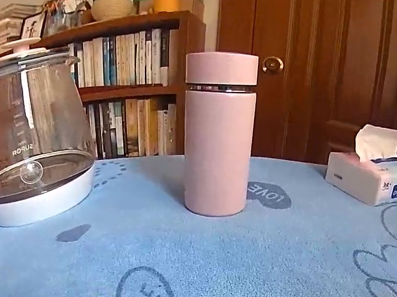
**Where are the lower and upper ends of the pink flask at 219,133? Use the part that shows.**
218,215 and 222,52

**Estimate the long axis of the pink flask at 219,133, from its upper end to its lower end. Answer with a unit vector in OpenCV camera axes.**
[0.01, 0.96, 0.28]

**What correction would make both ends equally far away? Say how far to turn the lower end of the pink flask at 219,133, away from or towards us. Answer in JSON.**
{"turn": "towards", "degrees": 14}

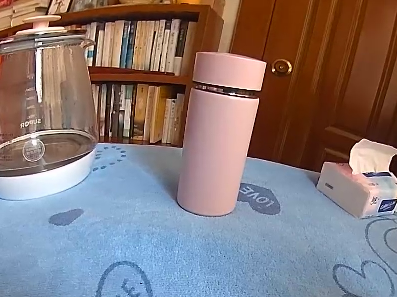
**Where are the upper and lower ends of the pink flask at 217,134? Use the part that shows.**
232,54 and 204,215

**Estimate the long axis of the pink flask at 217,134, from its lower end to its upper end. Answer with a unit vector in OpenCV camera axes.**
[0.12, -0.95, -0.29]

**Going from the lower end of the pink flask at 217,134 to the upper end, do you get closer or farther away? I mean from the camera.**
Closer.

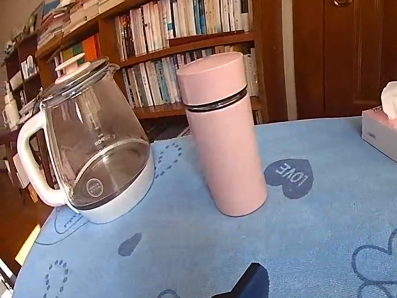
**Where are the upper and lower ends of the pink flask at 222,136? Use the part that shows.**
208,56 and 244,214

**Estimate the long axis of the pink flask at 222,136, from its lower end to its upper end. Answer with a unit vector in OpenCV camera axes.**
[-0.28, -0.84, -0.46]

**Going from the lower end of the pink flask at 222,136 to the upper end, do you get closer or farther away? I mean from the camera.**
Closer.

